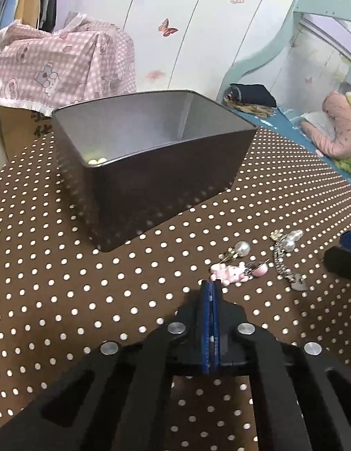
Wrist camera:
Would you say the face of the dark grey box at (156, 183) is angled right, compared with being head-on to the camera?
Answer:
Yes
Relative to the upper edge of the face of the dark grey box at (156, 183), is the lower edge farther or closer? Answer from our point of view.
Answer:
Farther
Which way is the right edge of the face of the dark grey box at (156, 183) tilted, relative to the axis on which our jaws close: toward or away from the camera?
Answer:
Away
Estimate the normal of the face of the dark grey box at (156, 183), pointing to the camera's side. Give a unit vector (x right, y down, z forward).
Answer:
x=0.63, y=0.66, z=-0.42
